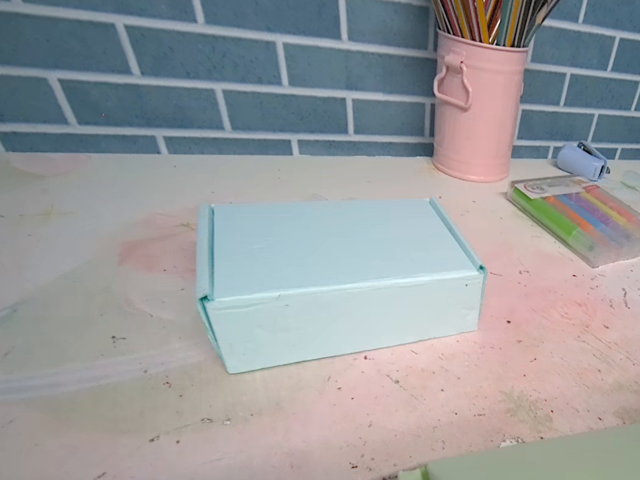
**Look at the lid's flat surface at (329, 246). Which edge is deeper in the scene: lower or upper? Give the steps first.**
Normal (right, down, forward): [-0.07, -0.89, -0.46]
Result: Upper.

